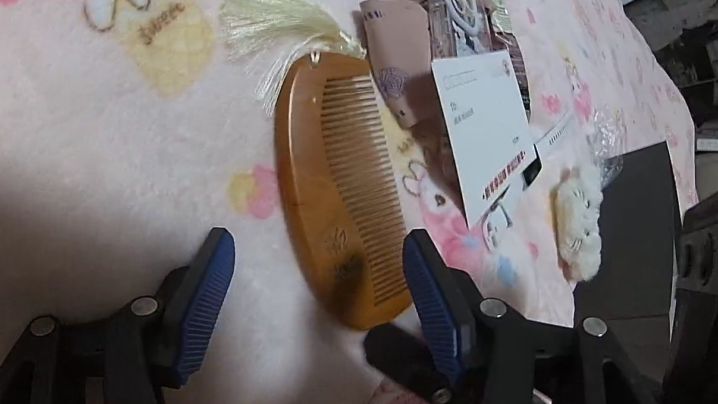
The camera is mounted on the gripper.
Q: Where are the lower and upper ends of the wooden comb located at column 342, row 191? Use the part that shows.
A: column 363, row 330 and column 319, row 53
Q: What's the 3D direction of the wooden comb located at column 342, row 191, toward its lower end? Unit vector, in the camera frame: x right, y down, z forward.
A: (0.16, 0.99, 0.01)
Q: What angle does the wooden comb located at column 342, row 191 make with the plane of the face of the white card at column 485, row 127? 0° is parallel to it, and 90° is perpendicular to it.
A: 3 degrees
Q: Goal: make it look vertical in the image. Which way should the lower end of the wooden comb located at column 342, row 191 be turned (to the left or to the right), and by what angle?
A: turn it to the left by 9 degrees
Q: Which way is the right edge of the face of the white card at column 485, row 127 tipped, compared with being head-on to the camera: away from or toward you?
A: away from me
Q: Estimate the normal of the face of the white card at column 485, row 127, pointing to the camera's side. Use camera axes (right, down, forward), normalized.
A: (0.72, -0.05, -0.70)
